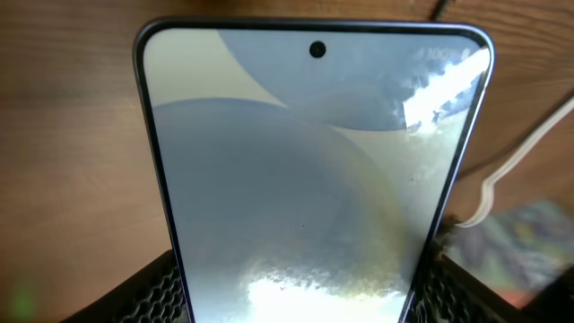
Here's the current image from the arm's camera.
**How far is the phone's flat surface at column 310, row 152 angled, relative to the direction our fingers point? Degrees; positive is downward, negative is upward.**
1

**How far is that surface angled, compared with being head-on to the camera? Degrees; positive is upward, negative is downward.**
-25

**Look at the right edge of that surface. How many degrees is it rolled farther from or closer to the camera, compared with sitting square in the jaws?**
1° farther.

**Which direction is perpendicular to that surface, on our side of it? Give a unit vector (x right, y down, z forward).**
x=0.01, y=0.45, z=-0.89

